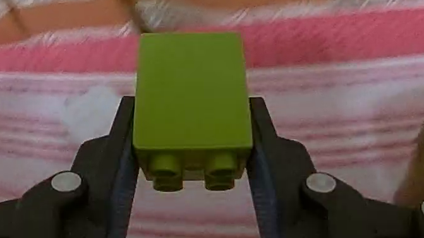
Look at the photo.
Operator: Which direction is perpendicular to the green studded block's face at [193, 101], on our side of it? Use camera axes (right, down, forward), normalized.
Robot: (0.05, -0.34, -0.94)
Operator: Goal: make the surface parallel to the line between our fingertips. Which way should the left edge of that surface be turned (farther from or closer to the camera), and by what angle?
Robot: 0 degrees
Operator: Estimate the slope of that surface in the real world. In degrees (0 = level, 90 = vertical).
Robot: 24 degrees
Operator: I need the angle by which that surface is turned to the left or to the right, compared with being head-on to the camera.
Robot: 0 degrees
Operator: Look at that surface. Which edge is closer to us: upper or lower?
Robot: the lower edge
